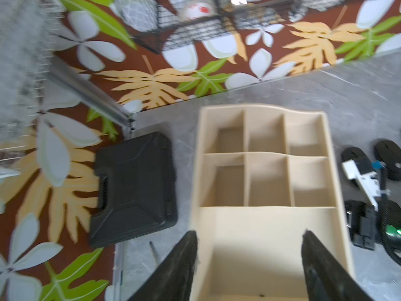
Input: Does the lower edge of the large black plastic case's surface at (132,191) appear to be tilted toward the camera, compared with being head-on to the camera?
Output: Yep.
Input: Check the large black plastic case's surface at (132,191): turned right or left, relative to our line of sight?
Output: Left.
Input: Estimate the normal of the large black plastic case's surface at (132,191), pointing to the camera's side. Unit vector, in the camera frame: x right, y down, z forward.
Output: (-0.34, -0.34, -0.88)
